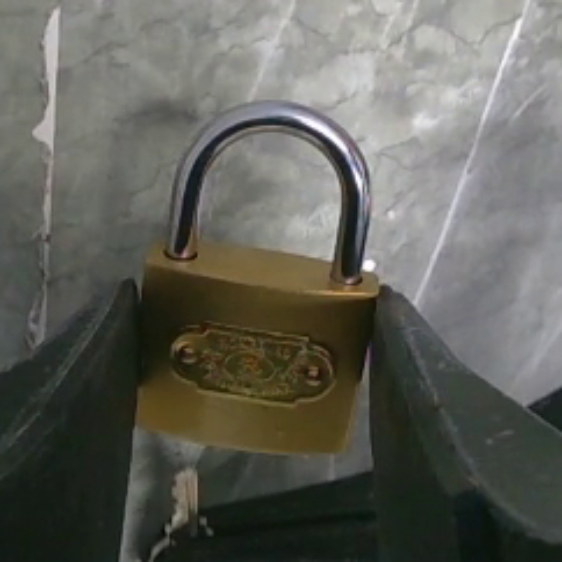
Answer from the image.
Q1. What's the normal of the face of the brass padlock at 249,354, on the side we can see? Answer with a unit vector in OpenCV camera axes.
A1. [-0.05, 0.48, -0.87]

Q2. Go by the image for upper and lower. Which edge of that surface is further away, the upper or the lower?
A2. The lower edge.

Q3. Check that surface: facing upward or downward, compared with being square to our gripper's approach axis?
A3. Upward.

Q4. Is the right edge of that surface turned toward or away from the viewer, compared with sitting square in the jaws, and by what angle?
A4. Toward the viewer by 1°.

